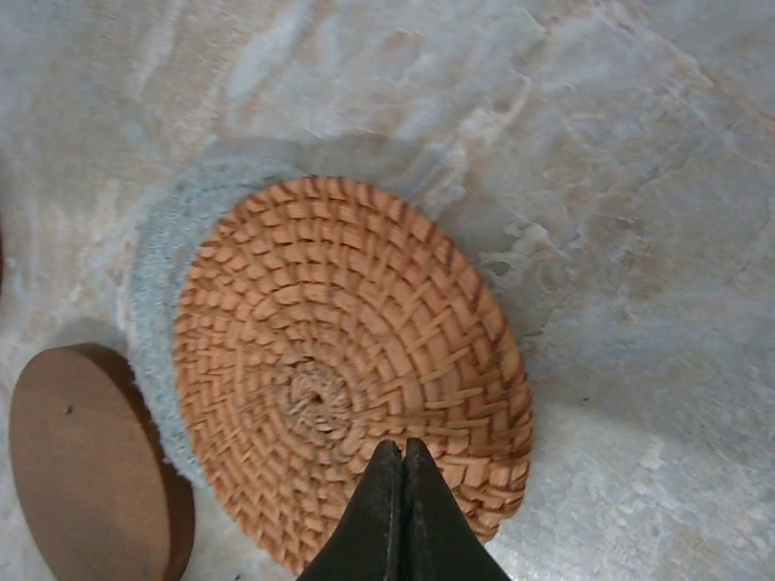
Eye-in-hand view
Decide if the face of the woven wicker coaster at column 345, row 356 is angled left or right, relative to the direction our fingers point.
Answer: Left
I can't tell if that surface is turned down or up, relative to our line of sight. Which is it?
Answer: Down
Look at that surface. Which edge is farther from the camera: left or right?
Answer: The left edge
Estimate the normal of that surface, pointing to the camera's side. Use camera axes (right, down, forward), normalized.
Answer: x=-0.48, y=0.09, z=-0.87
